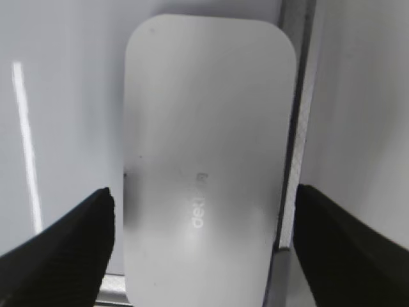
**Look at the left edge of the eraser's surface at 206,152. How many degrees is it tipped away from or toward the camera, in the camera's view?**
3° away from the camera

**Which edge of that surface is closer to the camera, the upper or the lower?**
the upper edge

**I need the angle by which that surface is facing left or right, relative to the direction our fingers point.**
4° left

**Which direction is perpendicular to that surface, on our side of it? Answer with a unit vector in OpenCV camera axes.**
x=-0.05, y=0.26, z=-0.97

